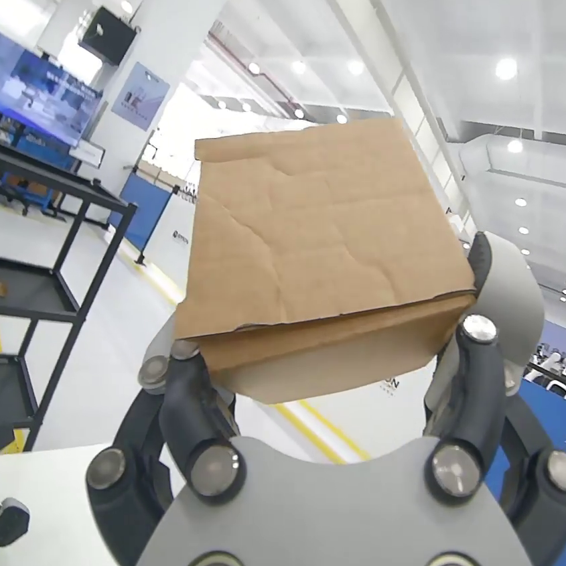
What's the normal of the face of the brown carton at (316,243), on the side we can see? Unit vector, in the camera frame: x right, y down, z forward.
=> (-0.17, -0.44, -0.88)
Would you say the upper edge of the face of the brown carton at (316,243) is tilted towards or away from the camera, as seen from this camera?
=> Away
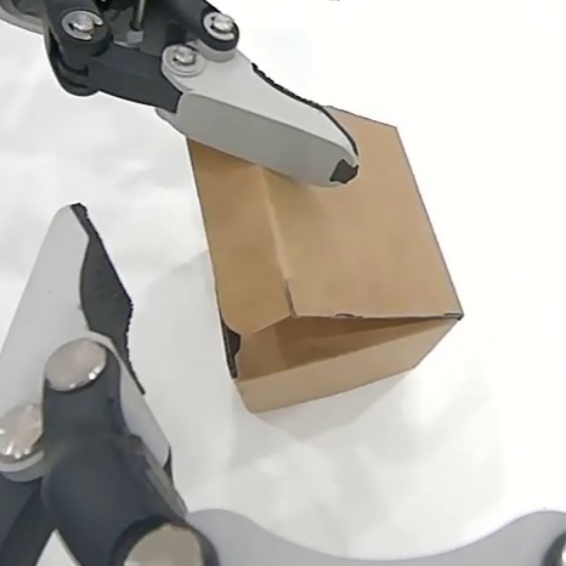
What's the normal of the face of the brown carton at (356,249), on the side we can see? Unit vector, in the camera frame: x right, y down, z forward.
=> (0.58, -0.35, -0.74)
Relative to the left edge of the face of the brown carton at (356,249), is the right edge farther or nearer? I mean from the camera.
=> Farther
